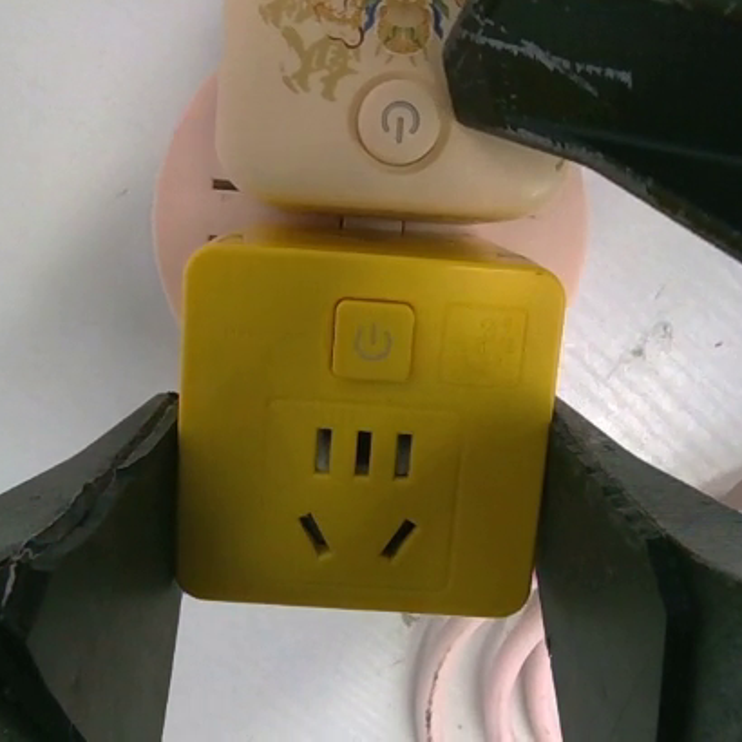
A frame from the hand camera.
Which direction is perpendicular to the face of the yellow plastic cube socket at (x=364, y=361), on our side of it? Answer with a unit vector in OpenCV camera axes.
x=-0.01, y=0.19, z=-0.98

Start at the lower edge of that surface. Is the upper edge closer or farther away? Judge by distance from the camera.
closer

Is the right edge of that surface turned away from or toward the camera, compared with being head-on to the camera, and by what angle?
toward by 1°

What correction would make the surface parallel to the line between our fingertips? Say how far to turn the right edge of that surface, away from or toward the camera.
turn it away from the camera by 1°

